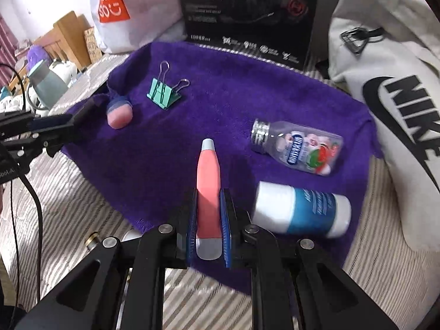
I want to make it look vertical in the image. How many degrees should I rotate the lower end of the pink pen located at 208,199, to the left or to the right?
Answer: Turn it 1 degree to the left
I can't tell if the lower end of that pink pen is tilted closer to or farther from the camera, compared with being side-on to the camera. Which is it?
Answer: Closer to the camera
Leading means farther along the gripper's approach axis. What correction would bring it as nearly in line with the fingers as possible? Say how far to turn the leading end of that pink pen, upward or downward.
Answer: Turn it 45 degrees downward
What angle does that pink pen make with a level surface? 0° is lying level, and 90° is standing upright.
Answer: 1 degree
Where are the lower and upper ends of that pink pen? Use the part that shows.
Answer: 210,259 and 207,138
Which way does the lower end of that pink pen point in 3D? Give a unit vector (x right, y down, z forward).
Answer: x=0.05, y=0.91, z=-0.41
